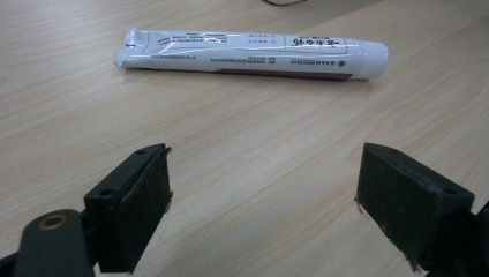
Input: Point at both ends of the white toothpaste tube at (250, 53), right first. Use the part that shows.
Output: (386, 63) and (114, 45)
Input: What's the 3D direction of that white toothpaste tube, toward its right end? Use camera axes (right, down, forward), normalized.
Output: [1.00, 0.07, -0.01]
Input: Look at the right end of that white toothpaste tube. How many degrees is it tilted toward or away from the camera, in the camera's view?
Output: toward the camera by 1 degree
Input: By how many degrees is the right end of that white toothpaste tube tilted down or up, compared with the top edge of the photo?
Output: down by 4 degrees
